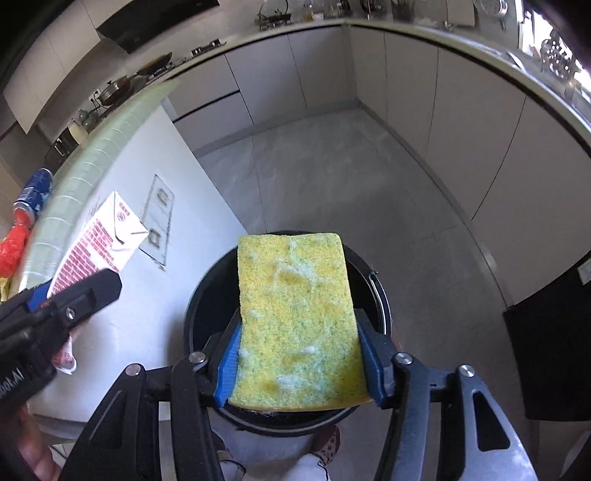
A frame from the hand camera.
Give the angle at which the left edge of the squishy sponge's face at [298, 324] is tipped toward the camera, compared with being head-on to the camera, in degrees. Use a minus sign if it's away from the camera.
-2

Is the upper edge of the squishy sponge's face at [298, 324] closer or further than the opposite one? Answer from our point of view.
further

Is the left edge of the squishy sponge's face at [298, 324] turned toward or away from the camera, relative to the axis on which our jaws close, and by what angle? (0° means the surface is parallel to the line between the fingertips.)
3 deg away

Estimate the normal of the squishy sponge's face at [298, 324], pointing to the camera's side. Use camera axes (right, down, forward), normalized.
[-0.05, -0.67, -0.74]

